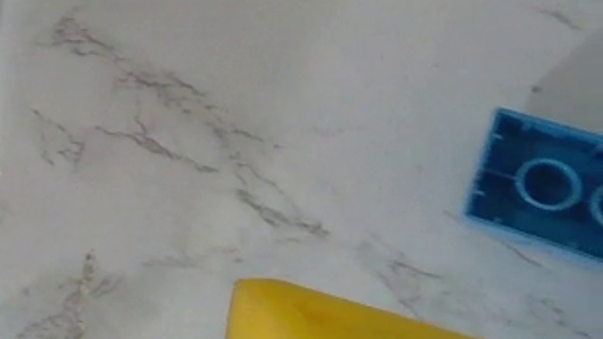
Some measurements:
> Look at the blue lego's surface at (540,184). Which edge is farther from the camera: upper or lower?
Upper
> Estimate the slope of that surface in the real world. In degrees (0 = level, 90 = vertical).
6°
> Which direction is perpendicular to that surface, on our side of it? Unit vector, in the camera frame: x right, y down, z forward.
[-0.02, -0.18, -0.98]
